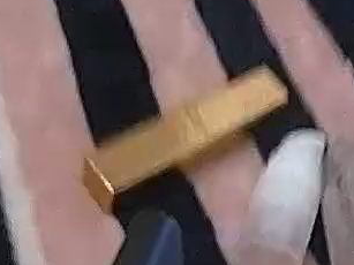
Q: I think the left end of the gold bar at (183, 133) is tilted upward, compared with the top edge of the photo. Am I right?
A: Nope.
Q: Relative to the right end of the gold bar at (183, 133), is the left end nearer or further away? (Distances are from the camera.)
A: Nearer.
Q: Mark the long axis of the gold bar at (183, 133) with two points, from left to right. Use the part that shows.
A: (84, 184) and (282, 82)
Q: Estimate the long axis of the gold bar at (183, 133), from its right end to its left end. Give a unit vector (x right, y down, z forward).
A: x=-0.79, y=0.40, z=-0.47
